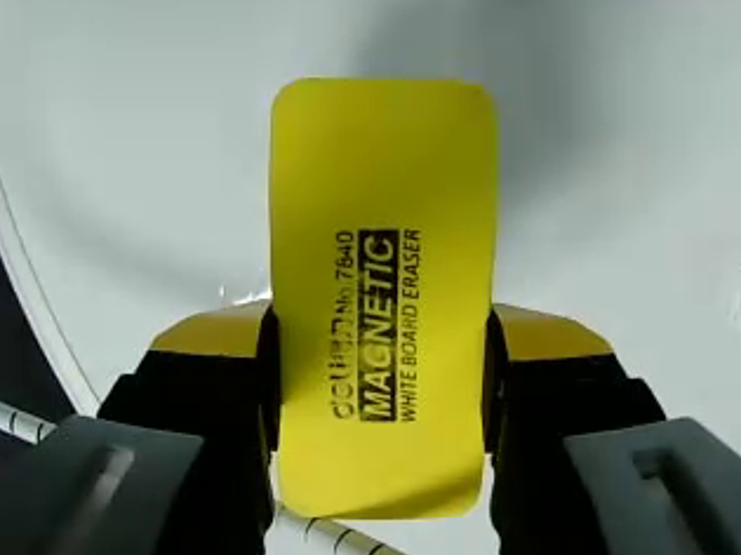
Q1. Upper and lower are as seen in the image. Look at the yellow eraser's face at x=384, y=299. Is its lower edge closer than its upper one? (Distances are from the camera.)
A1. No

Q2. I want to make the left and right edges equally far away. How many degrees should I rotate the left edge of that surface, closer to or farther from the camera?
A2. 0°

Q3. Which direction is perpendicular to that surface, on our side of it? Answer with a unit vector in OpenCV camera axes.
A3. (-0.03, 0.21, -0.98)

